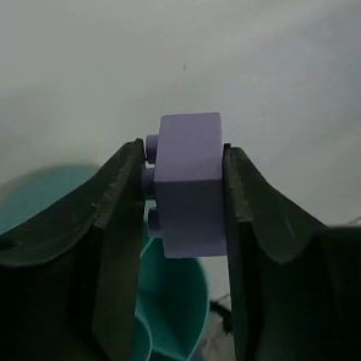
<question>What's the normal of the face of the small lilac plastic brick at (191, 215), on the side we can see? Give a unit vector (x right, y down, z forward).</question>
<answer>(-0.04, 0.65, -0.76)</answer>
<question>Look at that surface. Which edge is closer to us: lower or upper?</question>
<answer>upper</answer>
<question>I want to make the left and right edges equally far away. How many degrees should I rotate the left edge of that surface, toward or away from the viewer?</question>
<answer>turn it 1° toward the viewer</answer>
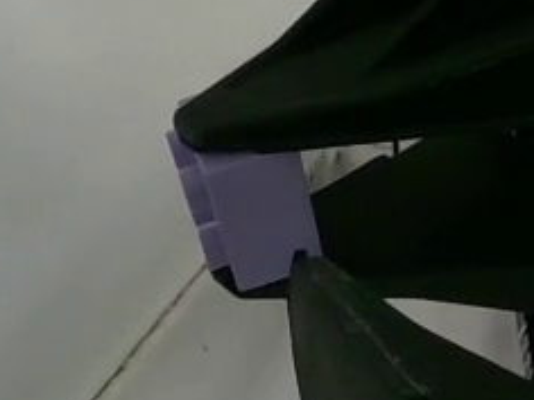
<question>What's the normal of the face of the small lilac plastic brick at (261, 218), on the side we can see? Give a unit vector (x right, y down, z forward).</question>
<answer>(0.24, 0.52, -0.82)</answer>
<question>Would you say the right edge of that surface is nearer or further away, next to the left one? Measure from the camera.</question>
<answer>further away</answer>
